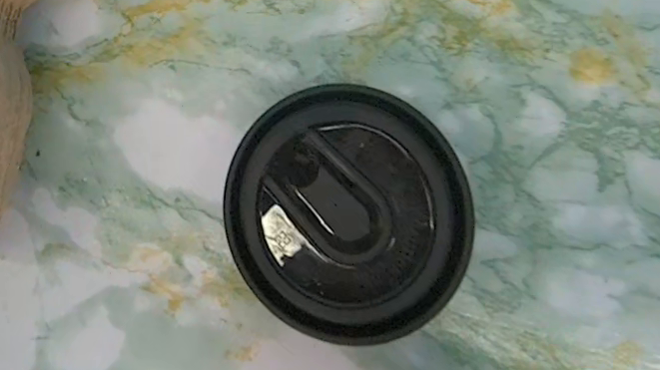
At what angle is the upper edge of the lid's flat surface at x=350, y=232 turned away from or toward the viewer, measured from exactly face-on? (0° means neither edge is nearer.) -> 4° toward the viewer
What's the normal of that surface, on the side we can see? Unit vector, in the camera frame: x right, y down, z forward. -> [-0.01, 0.02, -1.00]
